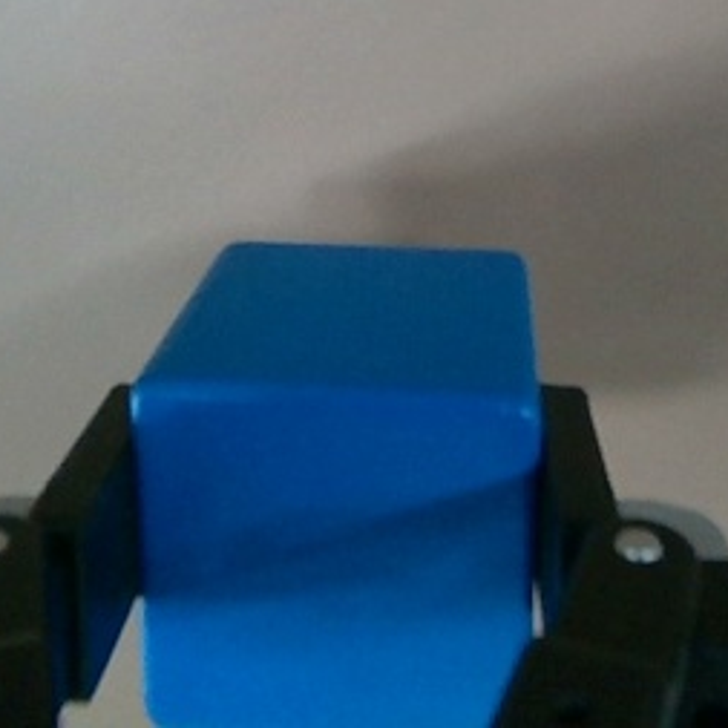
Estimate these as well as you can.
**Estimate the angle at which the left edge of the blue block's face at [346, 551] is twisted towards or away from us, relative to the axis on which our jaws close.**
2 degrees away

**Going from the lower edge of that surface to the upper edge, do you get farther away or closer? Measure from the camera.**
Closer

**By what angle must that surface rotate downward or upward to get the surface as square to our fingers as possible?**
0 degrees

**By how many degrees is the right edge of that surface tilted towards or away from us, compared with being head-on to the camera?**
7 degrees towards

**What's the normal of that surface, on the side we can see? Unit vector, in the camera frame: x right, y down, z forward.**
(-0.09, 0.38, -0.92)

